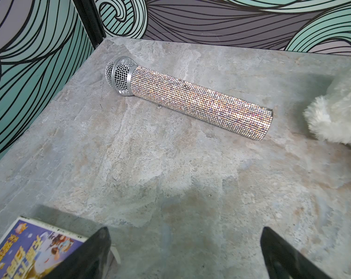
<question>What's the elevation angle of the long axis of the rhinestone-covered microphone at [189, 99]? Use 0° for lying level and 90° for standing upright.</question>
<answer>2 degrees</answer>
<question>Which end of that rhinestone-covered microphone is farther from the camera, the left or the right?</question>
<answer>Left</answer>
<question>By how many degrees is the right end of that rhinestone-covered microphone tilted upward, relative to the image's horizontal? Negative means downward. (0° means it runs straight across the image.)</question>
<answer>-19</answer>
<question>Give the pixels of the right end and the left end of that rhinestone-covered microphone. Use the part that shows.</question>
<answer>[269, 127] and [105, 70]</answer>
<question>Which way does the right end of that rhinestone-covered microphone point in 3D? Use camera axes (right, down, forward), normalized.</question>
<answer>[0.90, 0.34, -0.25]</answer>
